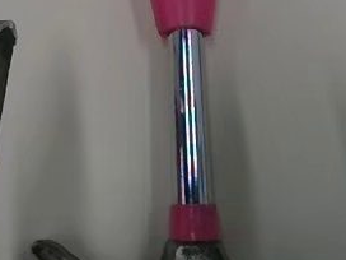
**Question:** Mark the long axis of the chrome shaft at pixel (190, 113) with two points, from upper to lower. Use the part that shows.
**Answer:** (186, 29) and (195, 204)

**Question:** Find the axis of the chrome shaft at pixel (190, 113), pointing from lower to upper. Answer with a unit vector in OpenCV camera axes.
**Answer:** x=-0.04, y=-1.00, z=0.07

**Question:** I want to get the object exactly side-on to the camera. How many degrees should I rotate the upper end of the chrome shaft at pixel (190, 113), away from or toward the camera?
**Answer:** turn it 6 deg toward the camera

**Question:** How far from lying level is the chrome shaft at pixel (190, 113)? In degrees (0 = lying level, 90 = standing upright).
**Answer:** 4 deg

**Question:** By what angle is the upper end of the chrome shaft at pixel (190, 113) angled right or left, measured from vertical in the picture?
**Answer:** 3 deg left

